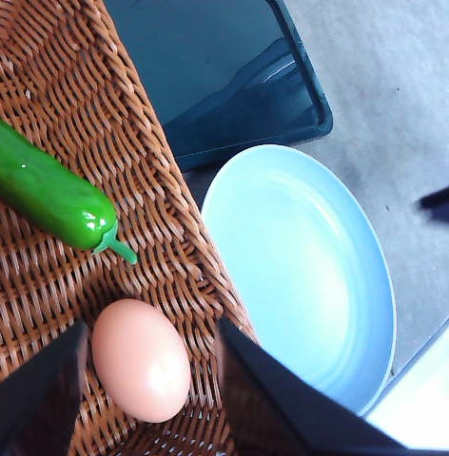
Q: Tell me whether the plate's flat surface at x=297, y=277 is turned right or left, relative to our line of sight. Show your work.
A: Normal (right, down, forward): [0.63, -0.26, -0.73]
Result: right
